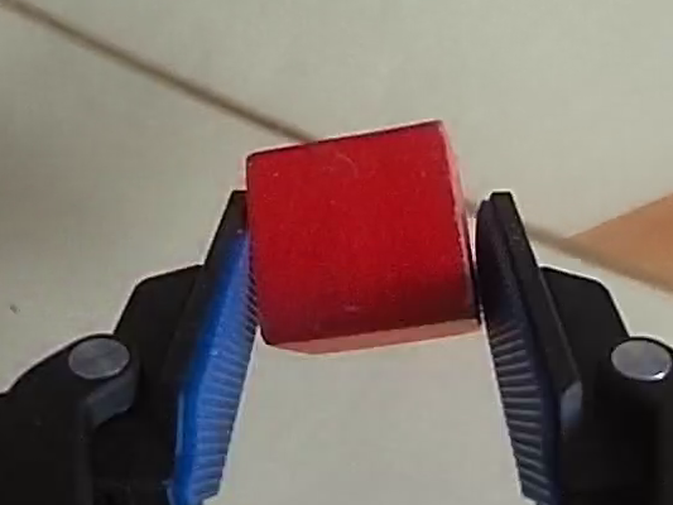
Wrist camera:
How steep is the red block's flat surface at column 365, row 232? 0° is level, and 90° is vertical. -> 7 degrees
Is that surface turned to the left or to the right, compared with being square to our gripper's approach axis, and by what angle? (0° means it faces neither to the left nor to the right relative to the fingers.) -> 11 degrees to the left
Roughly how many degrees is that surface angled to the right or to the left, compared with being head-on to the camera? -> 8 degrees to the left
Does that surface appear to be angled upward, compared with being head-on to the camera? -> Yep
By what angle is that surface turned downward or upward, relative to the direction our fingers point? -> 39 degrees upward
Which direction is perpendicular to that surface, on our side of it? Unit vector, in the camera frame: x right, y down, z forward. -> (-0.18, -0.12, -0.98)
